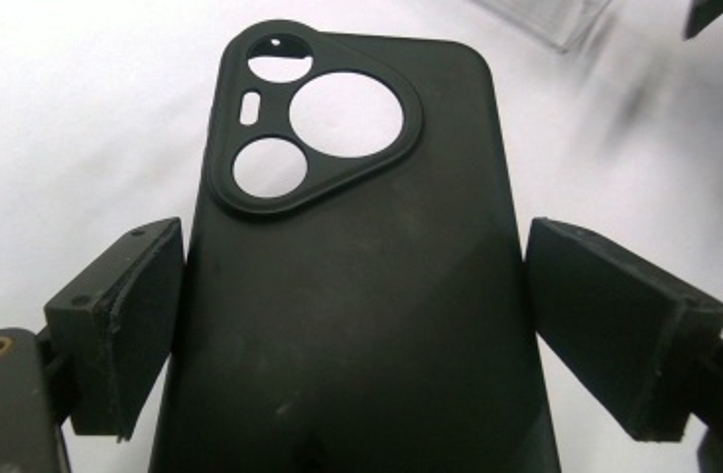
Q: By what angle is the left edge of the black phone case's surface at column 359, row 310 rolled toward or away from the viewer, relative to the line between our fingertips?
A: Toward by 1°
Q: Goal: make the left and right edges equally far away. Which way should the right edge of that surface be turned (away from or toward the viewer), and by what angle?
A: Turn it toward the viewer by 8°
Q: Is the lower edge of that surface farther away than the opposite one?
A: No
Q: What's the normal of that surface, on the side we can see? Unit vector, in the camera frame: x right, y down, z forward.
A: [0.13, -0.39, -0.91]
